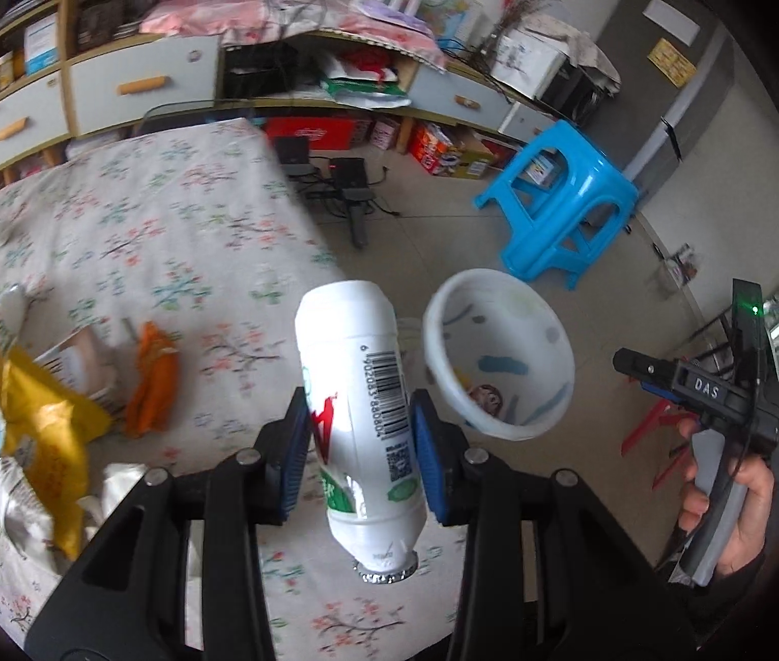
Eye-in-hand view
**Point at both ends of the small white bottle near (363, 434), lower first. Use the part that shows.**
(390, 582) and (339, 282)

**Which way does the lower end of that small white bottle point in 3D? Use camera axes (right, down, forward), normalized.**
[0.18, 0.96, -0.19]

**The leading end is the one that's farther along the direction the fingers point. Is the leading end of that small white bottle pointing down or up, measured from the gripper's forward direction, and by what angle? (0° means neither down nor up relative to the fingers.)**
Up by 61 degrees

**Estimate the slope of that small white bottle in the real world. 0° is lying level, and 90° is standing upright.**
13 degrees

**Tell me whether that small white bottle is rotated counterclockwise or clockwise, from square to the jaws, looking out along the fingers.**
Counterclockwise

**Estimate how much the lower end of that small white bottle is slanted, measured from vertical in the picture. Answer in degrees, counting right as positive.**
10

